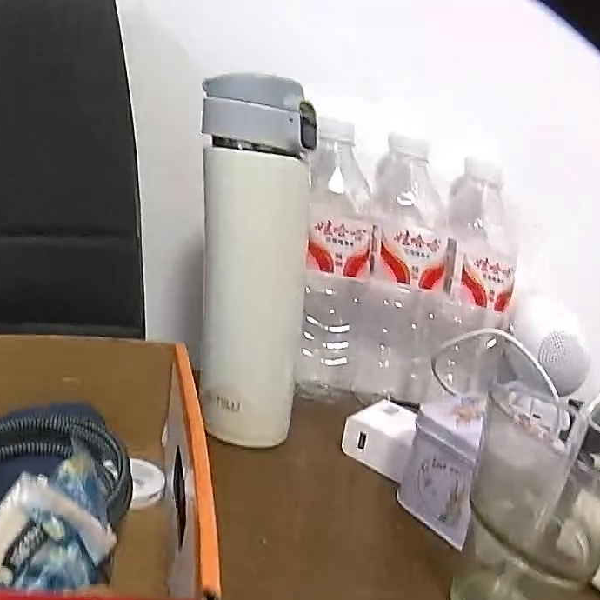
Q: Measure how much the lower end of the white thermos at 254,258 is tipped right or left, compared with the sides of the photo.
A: 2° left
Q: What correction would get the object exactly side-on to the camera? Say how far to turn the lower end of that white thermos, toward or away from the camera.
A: turn it 10° toward the camera
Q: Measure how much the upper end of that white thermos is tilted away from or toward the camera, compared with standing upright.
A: 1° away
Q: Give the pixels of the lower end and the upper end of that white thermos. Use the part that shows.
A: 239,448 and 250,72
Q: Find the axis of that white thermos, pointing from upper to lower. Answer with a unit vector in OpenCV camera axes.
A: x=-0.14, y=0.97, z=0.21
